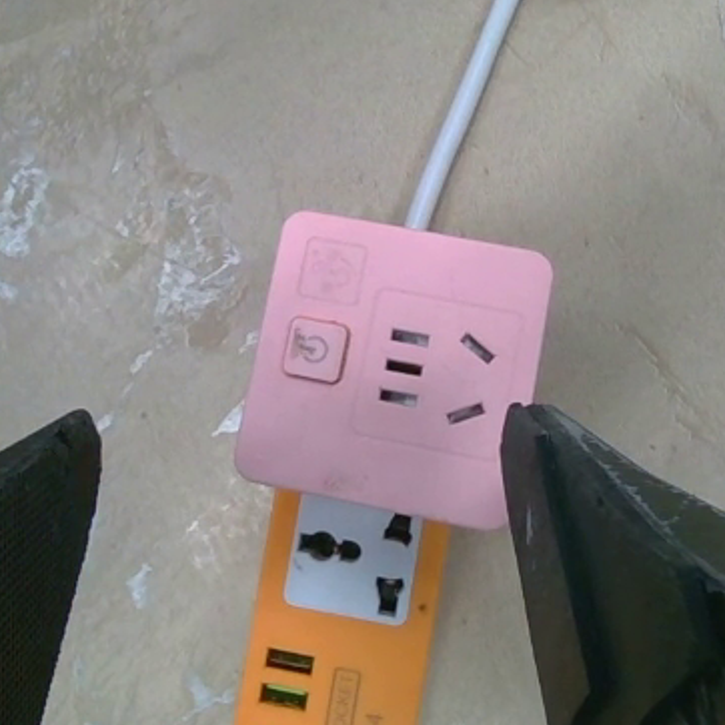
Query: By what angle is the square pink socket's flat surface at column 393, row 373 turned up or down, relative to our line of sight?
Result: Up by 1°
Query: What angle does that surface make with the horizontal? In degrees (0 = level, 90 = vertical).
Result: 1°
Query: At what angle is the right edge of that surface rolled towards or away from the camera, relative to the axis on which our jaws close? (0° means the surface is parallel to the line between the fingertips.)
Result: Towards the camera by 4°
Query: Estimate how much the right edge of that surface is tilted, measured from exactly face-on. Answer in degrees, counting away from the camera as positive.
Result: -1
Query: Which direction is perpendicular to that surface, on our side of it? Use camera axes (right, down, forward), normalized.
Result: [-0.05, -0.04, -1.00]
